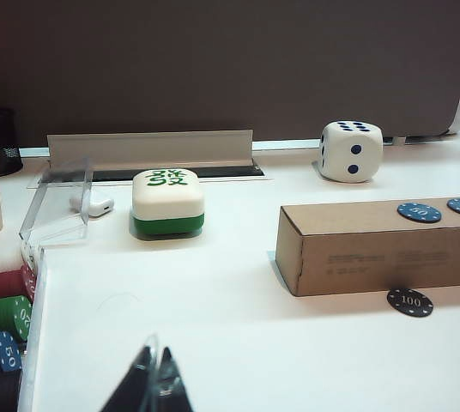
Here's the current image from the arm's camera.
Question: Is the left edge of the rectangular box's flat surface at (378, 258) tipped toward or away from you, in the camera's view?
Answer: Toward

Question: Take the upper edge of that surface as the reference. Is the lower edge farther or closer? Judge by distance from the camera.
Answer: Farther

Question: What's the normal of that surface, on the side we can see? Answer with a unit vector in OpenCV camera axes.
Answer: x=0.18, y=0.39, z=-0.90

